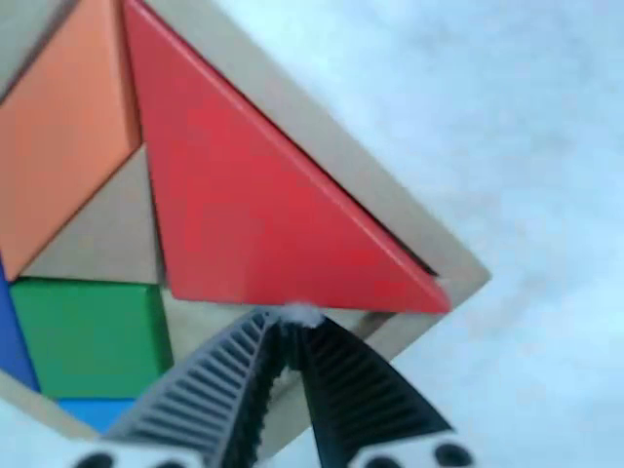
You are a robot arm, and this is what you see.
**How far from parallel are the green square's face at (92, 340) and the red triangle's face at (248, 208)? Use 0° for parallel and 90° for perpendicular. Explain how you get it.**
Normal (right, down, forward): x=-0.07, y=0.38, z=-0.92
Other normal: x=-0.11, y=0.40, z=-0.91
Result: 3°.

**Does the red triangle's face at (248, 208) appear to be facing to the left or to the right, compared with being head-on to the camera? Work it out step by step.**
Normal (right, down, forward): x=-0.11, y=0.40, z=-0.91
Result: Left.

